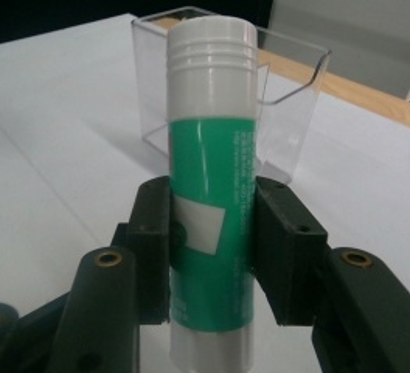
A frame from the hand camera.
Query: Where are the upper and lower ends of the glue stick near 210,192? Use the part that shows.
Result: 207,16 and 214,372
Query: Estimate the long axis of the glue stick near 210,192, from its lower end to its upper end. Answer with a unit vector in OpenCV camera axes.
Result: x=-0.02, y=-1.00, z=-0.05
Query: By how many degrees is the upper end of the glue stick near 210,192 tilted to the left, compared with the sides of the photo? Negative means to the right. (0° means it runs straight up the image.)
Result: 1
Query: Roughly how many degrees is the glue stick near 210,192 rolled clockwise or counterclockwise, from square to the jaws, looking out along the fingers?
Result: Counterclockwise by 2°
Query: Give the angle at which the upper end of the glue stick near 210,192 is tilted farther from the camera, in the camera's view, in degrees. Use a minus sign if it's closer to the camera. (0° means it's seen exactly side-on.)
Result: -5
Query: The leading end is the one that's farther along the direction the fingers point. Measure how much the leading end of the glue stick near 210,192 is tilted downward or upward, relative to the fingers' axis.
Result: Upward by 75°
